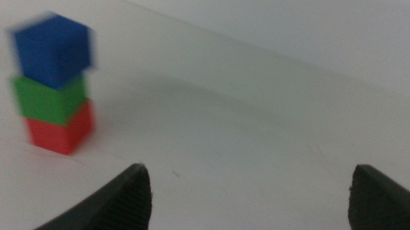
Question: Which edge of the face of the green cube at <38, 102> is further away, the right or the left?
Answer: The left edge.

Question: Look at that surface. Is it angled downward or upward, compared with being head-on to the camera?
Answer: Downward.

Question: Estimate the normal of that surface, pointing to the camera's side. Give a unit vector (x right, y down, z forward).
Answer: (-0.13, 0.63, -0.77)

